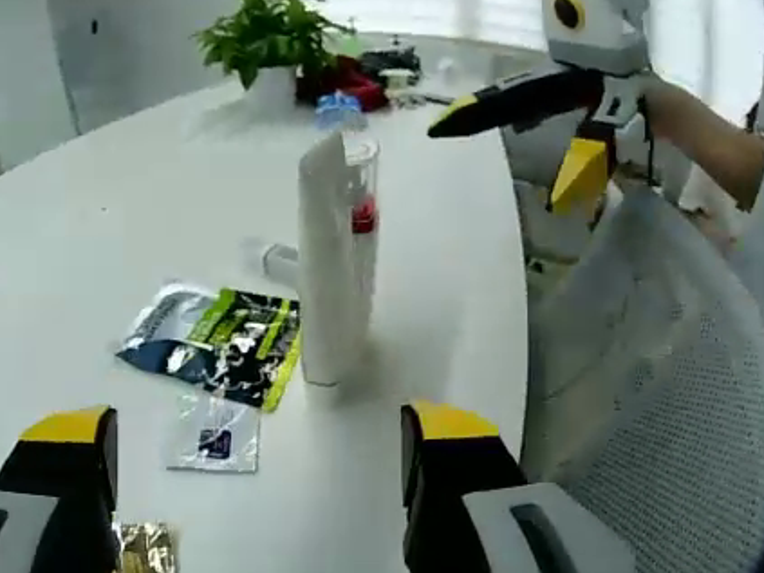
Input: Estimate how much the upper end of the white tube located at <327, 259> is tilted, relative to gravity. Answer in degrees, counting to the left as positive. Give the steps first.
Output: Ends: upper <321, 133>; lower <326, 385>
Axis, lower to upper (right, down, forward): x=0.07, y=-0.78, z=-0.62
Up: x=0.09, y=-0.77, z=-0.63
Result: 1
